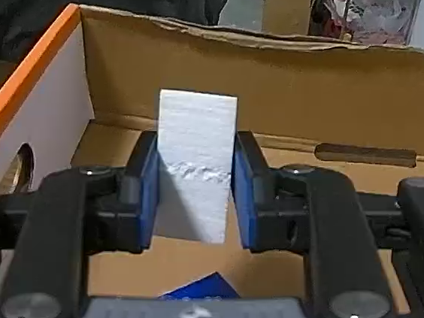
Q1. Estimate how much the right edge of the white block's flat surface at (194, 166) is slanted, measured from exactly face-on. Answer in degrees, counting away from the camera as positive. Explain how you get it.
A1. Normal (right, down, forward): x=-0.08, y=0.18, z=-0.98
Result: -7

